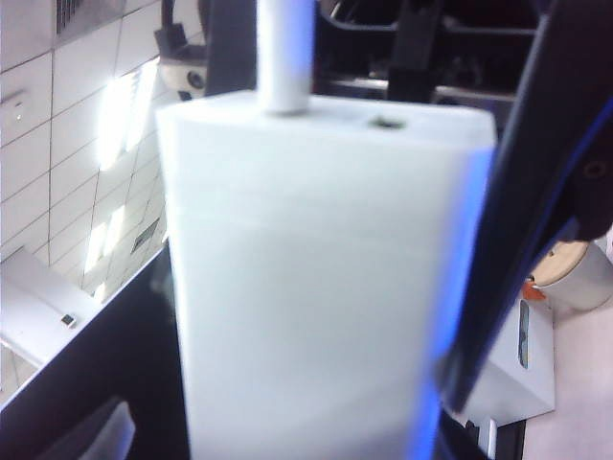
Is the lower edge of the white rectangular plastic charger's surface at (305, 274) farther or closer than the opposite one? Farther
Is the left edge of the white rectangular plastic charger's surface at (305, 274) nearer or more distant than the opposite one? More distant
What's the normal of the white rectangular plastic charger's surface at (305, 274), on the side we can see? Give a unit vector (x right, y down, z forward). (-0.26, 0.37, -0.89)
